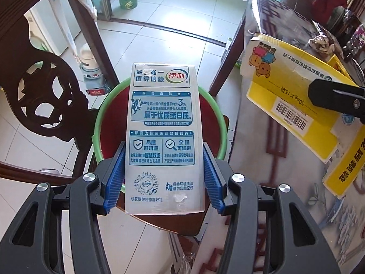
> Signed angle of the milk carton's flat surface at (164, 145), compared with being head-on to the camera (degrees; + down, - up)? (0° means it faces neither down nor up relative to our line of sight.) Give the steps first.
Normal (right, down, forward): [0.17, -0.19, -0.97]
Result: -8
